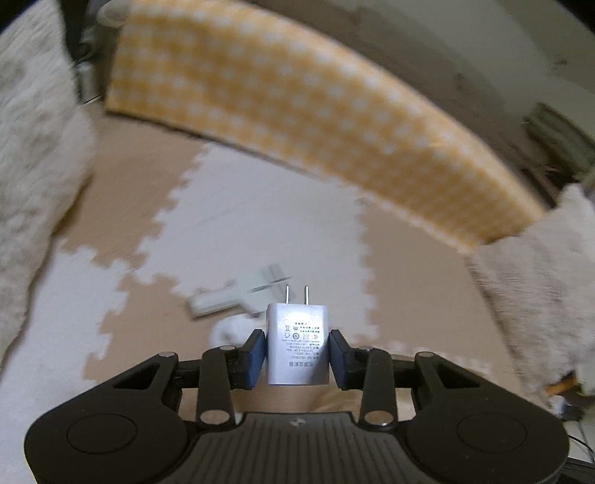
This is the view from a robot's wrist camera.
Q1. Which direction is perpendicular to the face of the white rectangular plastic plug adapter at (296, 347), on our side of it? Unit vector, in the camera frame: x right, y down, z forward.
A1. [0.15, -0.40, -0.90]

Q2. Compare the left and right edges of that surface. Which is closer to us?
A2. The left edge.

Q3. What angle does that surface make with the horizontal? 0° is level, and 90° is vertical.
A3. 23°.

